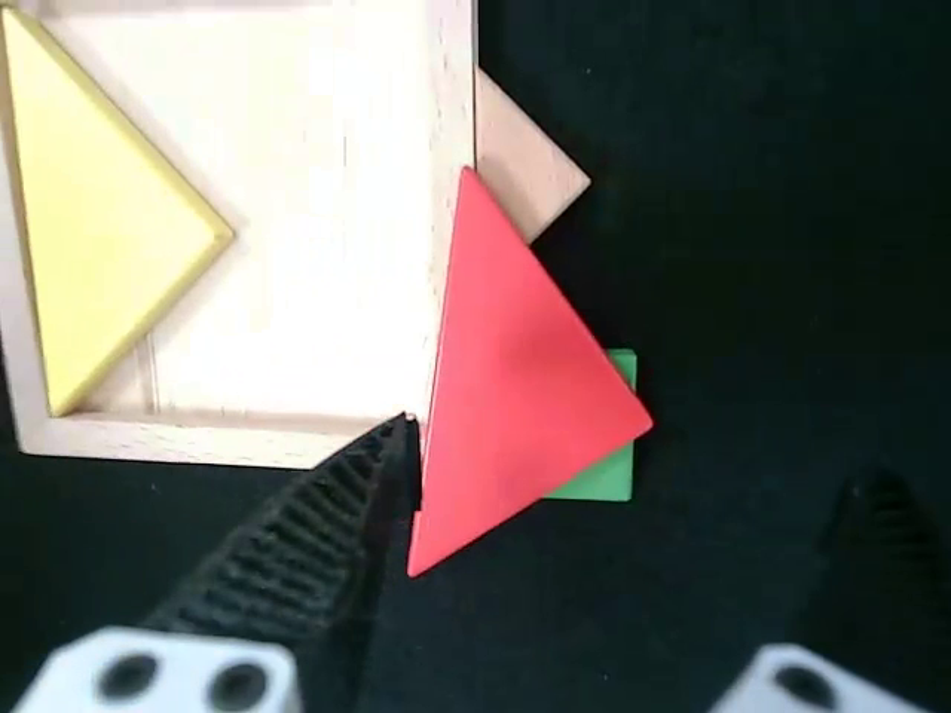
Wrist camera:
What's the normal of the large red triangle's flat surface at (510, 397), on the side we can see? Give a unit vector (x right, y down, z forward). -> (-0.13, 0.22, -0.97)
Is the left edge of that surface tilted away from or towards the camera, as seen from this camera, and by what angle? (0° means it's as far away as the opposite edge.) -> away by 5 deg
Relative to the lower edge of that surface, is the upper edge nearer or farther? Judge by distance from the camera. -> nearer
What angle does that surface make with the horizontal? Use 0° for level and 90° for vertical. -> 2 deg
